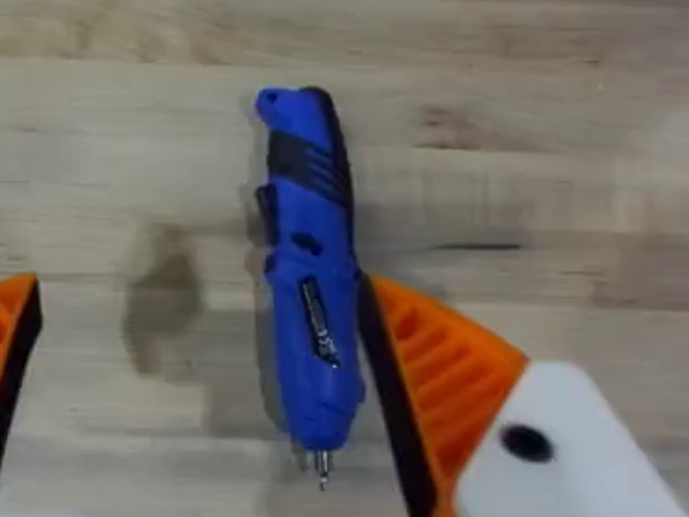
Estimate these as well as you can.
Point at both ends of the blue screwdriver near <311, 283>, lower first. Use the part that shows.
<324, 488> and <299, 84>
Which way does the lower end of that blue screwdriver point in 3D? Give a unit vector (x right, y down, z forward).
[0.06, 1.00, -0.05]
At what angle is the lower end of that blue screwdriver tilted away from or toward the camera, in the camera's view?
1 degree toward
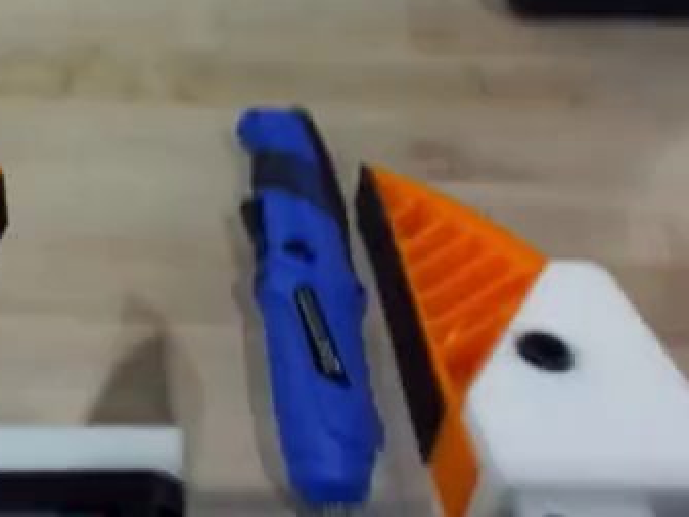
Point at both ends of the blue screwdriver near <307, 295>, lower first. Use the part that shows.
<337, 508> and <279, 104>
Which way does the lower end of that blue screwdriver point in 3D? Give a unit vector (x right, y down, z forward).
[0.14, 0.92, -0.36]
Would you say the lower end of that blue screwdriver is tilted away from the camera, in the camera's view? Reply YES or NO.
NO
